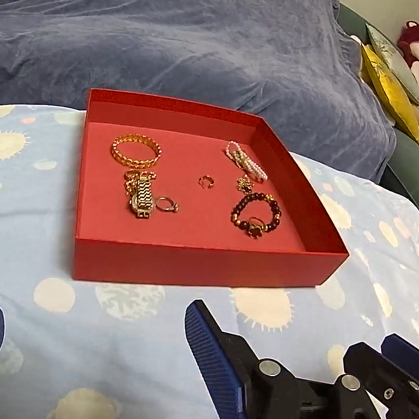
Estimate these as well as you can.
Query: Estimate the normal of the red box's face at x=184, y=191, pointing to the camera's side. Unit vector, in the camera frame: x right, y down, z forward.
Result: (0.35, -0.69, -0.63)
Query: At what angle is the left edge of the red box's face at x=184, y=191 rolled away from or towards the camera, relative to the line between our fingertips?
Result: Towards the camera by 4°
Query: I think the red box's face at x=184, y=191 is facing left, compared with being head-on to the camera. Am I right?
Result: No
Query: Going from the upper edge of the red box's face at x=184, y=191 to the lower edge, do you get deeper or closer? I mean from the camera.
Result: Closer
